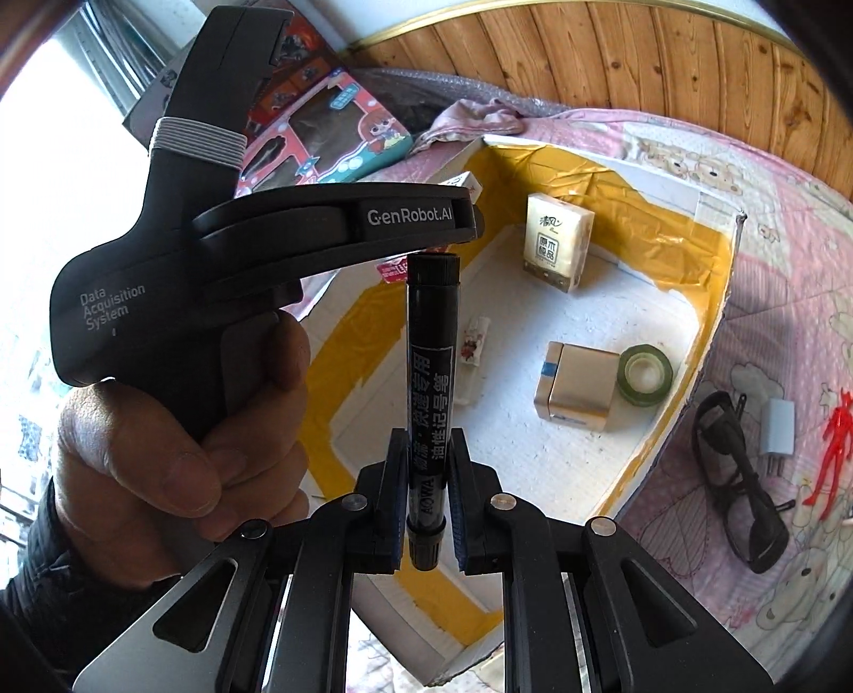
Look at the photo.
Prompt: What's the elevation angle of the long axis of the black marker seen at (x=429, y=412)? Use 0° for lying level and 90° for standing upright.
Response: 43 deg.

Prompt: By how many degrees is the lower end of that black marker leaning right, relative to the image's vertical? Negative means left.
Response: -2

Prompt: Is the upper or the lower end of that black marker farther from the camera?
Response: The lower end.

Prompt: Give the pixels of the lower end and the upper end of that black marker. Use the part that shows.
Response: (x=423, y=570) and (x=434, y=252)

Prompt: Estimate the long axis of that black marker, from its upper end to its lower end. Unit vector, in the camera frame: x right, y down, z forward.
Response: (-0.02, 0.94, 0.34)

